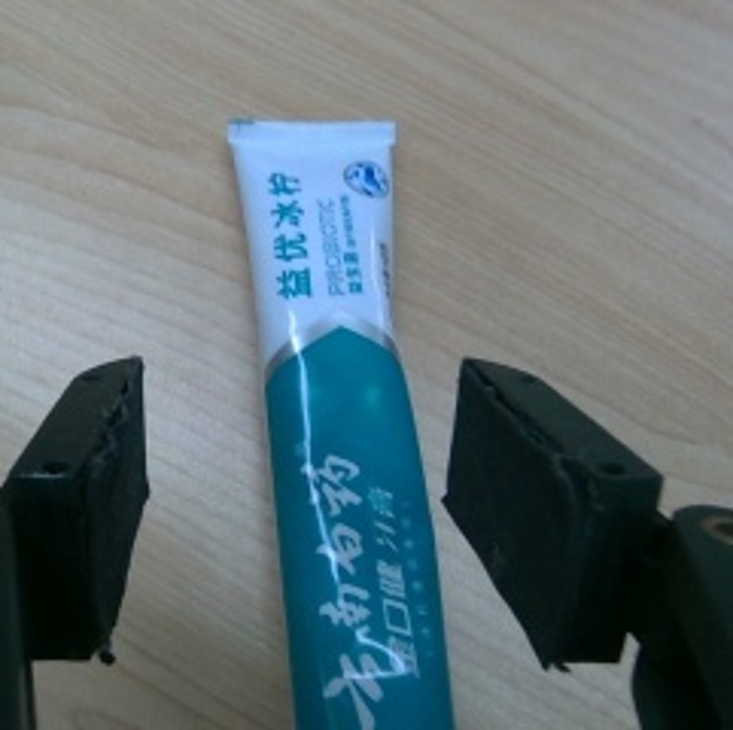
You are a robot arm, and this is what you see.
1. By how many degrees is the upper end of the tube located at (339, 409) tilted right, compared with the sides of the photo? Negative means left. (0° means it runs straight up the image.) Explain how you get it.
Ends: upper (299, 111); lower (381, 729)
Result: -8
